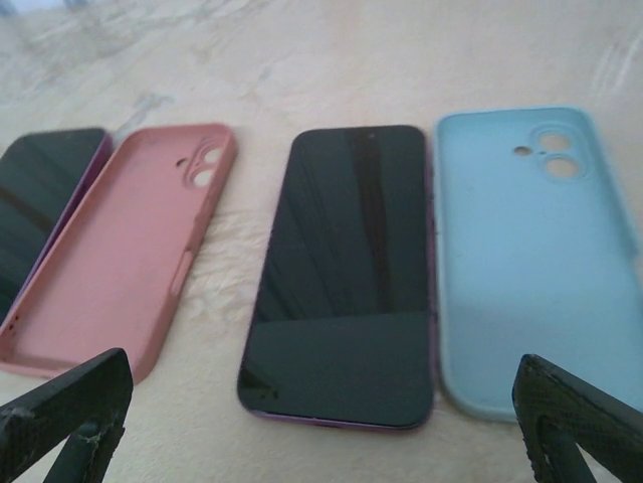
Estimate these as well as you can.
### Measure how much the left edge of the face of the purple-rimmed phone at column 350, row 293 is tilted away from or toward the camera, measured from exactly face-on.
Away from the camera by 7°.

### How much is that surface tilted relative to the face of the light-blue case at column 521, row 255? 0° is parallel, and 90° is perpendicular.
2°.

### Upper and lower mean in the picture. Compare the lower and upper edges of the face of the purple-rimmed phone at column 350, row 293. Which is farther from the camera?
The upper edge.

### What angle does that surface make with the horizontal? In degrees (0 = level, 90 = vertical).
2°.

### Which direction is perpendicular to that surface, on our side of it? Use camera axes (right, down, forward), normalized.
x=-0.17, y=-0.55, z=-0.82

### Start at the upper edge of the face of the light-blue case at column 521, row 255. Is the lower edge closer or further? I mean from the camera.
Closer.

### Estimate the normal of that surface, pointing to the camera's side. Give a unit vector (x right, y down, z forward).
x=-0.15, y=-0.57, z=-0.81

